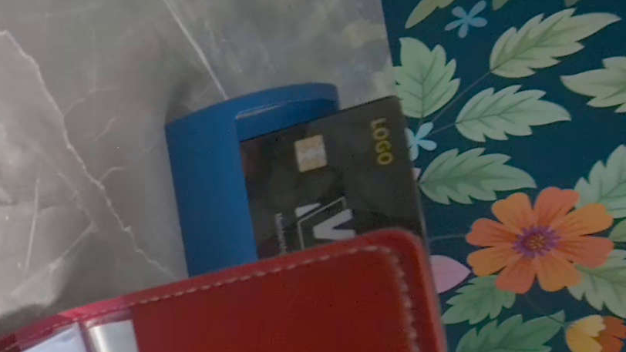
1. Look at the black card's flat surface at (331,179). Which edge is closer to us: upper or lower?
Lower
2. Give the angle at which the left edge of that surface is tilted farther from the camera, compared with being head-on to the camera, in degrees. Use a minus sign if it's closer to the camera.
-13
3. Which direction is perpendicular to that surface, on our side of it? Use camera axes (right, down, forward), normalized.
[0.20, -0.22, -0.95]
